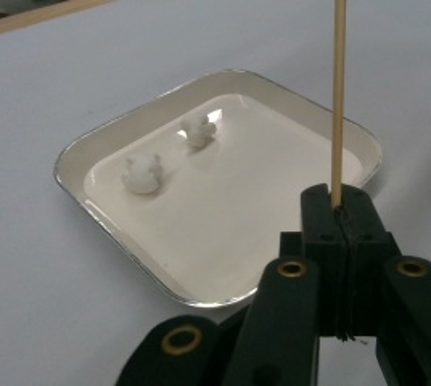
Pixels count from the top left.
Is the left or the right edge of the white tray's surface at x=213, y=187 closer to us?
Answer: the right edge
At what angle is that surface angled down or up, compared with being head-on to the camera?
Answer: 42 degrees up
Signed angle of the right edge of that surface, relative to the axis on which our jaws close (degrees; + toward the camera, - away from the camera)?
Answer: -2
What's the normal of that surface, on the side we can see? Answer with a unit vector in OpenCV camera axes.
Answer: (-0.14, -0.65, -0.75)
